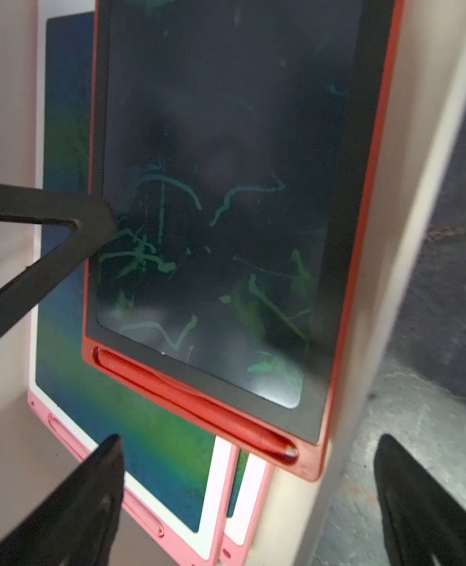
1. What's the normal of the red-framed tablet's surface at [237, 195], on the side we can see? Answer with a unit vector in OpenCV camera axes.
x=-0.54, y=0.09, z=-0.84
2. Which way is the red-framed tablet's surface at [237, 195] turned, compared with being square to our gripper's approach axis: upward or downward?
Up
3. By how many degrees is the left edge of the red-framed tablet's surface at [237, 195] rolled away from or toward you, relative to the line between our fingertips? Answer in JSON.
{"direction": "away", "degrees": 30}
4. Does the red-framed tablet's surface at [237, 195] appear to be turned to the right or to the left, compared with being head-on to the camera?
Left
